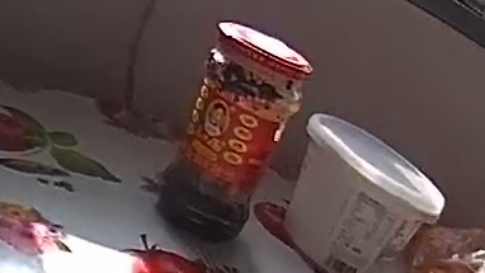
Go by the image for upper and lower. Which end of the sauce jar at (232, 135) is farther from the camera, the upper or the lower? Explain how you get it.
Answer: Ends: upper (269, 34); lower (190, 234)
Axis, lower to upper (right, down, forward): (0.40, -0.87, -0.28)
Result: Lower.
